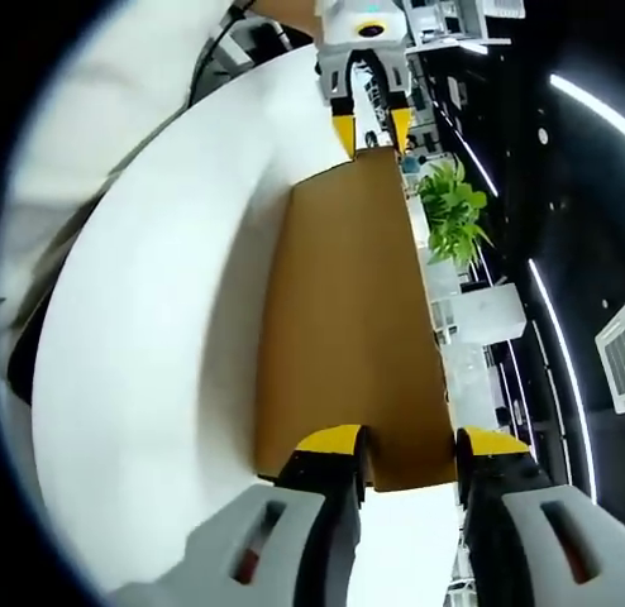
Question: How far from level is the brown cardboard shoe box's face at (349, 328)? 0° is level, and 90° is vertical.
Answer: 88 degrees.

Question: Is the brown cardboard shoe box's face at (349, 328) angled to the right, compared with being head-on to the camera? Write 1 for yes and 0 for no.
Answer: 0

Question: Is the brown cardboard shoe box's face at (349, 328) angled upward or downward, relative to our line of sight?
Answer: Up.

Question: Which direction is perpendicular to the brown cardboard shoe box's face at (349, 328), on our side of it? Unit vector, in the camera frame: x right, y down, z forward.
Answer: (-0.56, -0.45, -0.69)

